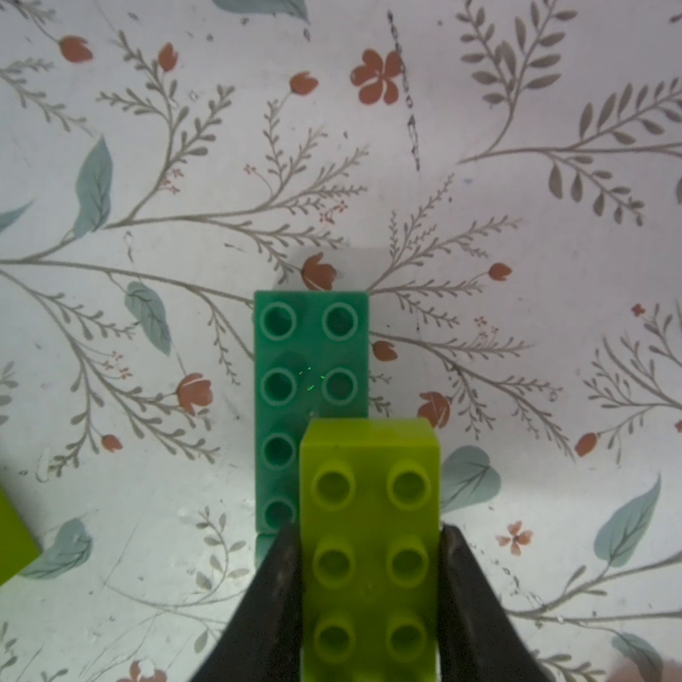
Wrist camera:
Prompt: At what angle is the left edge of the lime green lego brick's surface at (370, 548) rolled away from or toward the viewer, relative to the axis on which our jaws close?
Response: 1 degree toward the viewer.

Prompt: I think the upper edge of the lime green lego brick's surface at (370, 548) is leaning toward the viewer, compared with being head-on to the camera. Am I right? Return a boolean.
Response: True

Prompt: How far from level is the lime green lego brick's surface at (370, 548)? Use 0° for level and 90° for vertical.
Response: 2 degrees.

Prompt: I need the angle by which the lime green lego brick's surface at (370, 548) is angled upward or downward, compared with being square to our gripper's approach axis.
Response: 23 degrees upward.

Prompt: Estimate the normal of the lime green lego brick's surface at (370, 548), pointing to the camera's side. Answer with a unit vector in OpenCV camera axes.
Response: (-0.07, 0.09, -0.99)

